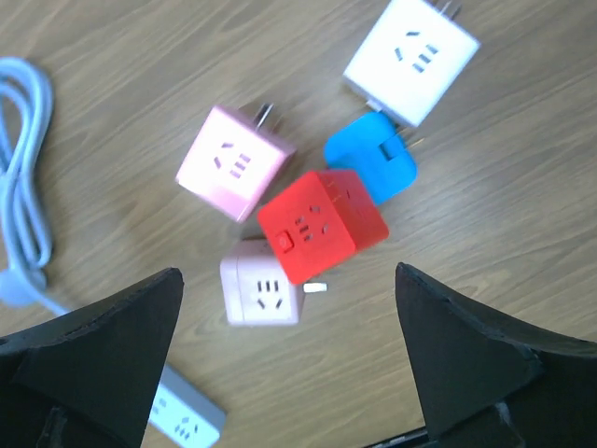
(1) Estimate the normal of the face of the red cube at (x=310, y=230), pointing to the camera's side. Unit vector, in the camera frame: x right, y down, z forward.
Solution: (-0.54, 0.14, -0.83)
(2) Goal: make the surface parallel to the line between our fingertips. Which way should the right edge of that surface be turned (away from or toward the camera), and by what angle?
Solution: turn it 32° away from the camera
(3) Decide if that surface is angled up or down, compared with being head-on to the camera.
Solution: down
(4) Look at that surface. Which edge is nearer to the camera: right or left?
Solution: right
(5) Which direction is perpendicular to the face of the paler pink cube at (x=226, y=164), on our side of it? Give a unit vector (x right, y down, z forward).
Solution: (-0.11, 0.24, -0.97)
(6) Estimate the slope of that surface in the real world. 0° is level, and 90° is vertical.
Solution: 1°
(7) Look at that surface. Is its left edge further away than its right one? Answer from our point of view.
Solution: yes
